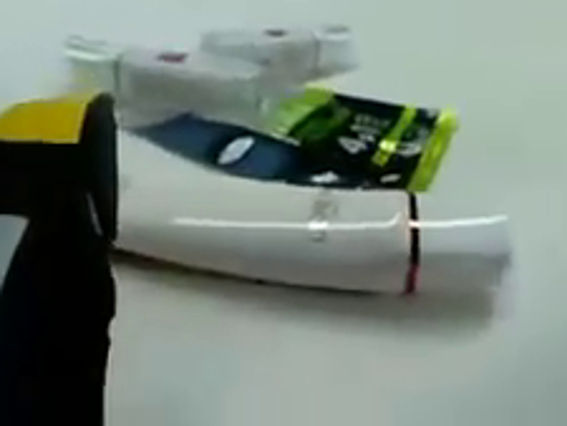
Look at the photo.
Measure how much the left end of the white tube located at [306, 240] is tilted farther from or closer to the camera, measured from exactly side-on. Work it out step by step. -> Ends: left [107, 195]; right [510, 249]
Axis, right to left (right, down, forward): x=-0.97, y=-0.14, z=0.18
Result: Farther by 9°.
